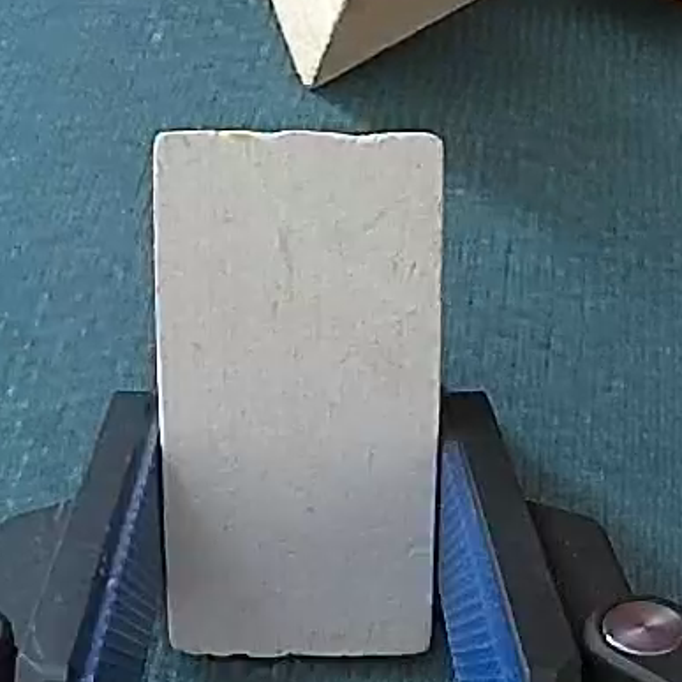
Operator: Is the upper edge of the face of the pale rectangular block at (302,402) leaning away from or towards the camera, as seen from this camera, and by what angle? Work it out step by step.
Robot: Normal (right, down, forward): [0.01, 0.23, -0.97]
Result: towards by 17 degrees
